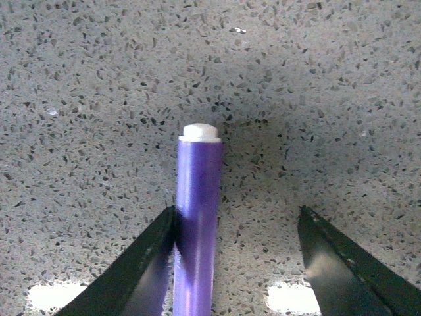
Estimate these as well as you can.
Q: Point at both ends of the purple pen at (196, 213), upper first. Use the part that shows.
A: (197, 123) and (194, 315)
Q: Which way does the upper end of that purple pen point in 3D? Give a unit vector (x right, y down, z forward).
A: [0.02, -0.99, -0.14]
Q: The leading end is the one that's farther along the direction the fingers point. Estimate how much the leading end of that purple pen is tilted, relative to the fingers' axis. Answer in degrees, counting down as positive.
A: -69
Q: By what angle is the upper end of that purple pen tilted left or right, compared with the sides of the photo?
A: Right by 1 degree
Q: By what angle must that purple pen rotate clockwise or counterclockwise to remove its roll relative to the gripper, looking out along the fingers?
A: 0 degrees
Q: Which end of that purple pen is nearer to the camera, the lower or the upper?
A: The upper end
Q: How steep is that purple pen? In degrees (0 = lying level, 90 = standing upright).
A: 2 degrees
